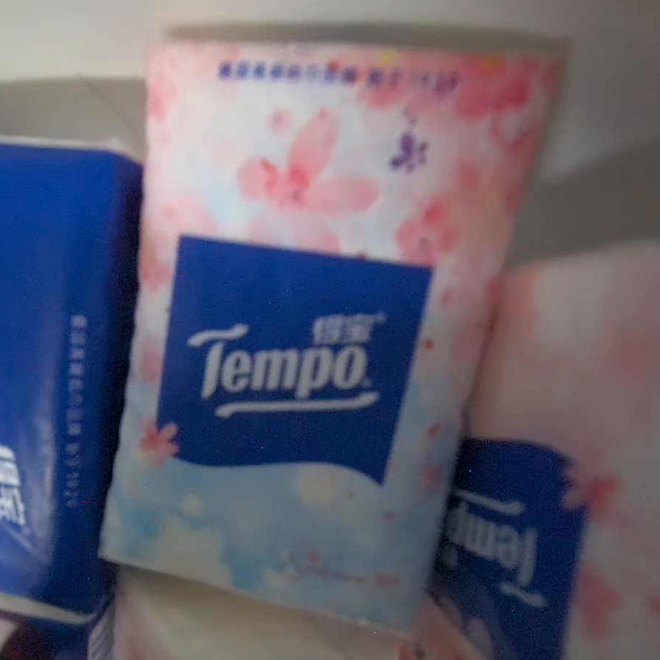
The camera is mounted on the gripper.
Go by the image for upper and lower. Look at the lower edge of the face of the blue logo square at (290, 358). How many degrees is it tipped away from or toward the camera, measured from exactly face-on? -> 6° away.
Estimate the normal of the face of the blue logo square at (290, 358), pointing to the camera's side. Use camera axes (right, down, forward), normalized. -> (0.14, 0.06, -0.99)
